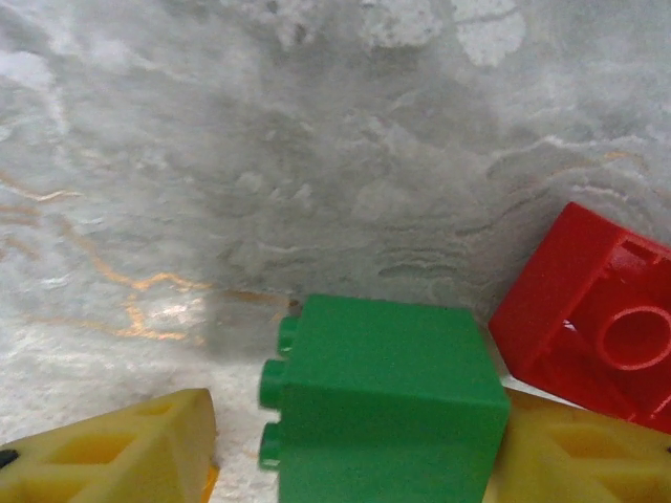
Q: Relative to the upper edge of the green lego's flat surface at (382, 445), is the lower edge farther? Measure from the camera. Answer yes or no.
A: yes
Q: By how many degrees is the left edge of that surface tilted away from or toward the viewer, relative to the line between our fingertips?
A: away from the viewer by 4 degrees
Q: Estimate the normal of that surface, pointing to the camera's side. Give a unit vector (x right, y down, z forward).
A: (-0.07, 0.35, -0.93)
